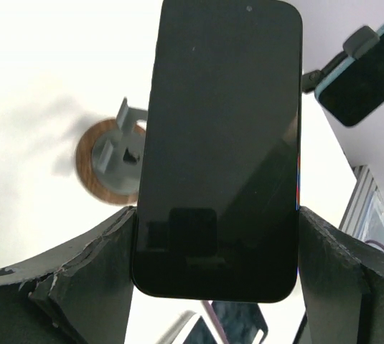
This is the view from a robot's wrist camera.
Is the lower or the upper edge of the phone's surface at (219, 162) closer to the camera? The lower edge.
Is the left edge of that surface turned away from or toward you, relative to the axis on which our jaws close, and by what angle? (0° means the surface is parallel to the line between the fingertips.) 3° toward me.
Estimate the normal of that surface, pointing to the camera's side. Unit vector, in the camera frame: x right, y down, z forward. [-0.05, -0.18, -0.98]
